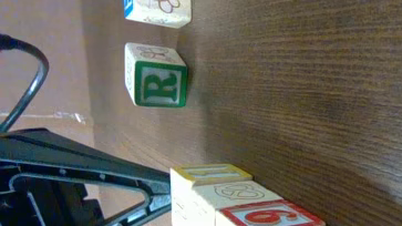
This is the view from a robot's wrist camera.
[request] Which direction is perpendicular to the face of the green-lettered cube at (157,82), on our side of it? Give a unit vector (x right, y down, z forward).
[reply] (0.25, 0.42, -0.87)
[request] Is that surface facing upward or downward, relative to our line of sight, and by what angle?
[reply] Down by 21 degrees.
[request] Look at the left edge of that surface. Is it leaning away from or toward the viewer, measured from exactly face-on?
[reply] Toward.
